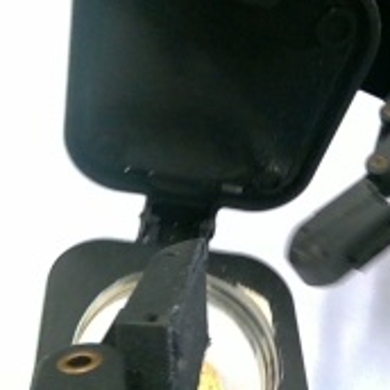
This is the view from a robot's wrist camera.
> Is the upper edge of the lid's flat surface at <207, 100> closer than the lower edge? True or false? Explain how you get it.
Normal (right, down, forward): [0.02, 0.66, -0.75]
Result: true
